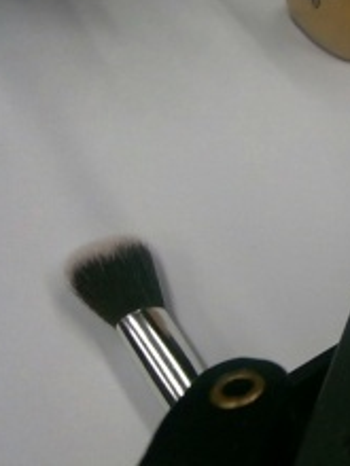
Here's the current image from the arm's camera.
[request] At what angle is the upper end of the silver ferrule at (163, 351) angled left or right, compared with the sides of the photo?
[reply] 31° left
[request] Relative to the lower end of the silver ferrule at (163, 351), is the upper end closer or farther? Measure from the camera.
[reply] Farther
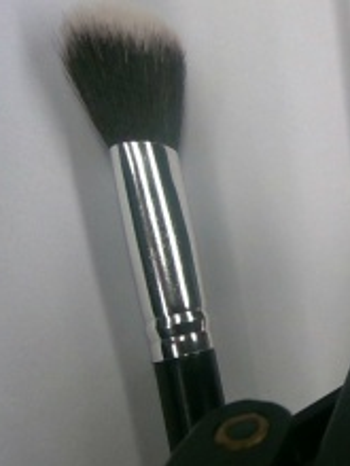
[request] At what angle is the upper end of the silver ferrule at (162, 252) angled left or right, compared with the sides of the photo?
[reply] 11° left
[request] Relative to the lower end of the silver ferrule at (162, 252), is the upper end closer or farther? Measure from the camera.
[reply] Farther
